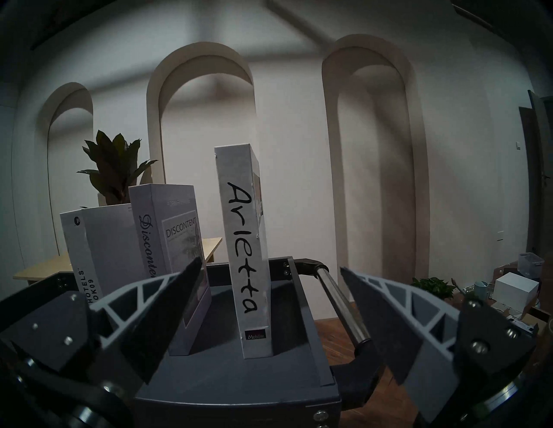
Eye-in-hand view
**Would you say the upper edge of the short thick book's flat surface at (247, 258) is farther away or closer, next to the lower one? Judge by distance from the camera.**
closer

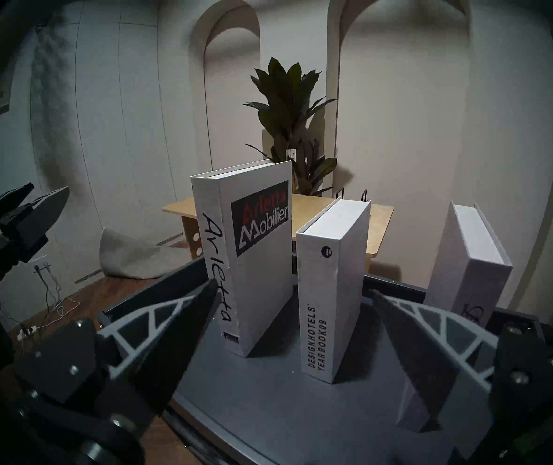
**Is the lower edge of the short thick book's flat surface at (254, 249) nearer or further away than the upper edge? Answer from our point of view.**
further away

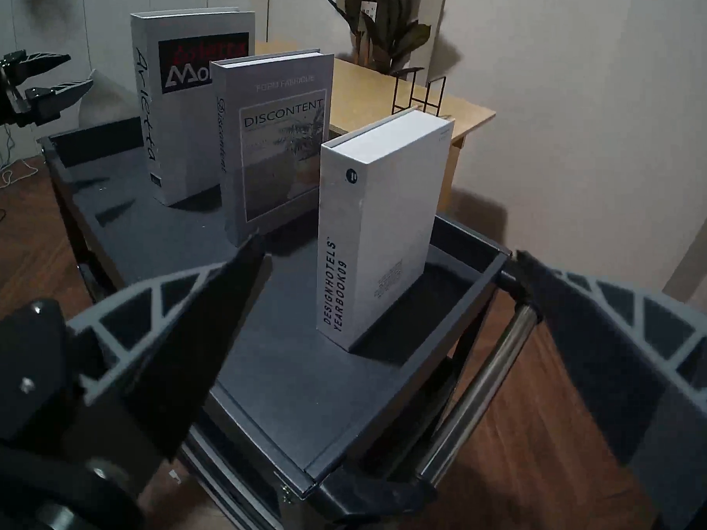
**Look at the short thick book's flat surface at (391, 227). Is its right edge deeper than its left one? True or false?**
true

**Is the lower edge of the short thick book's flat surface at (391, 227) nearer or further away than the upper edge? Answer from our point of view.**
further away

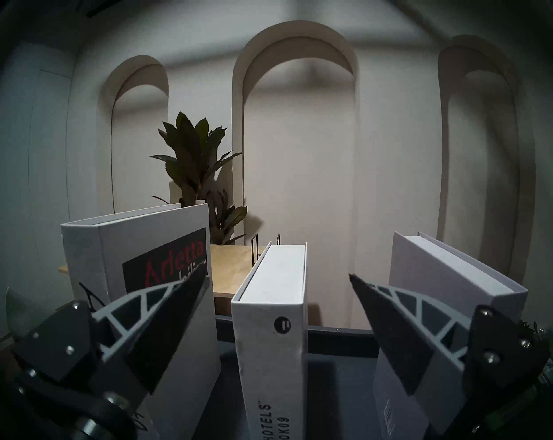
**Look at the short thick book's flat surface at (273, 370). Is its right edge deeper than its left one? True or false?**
false

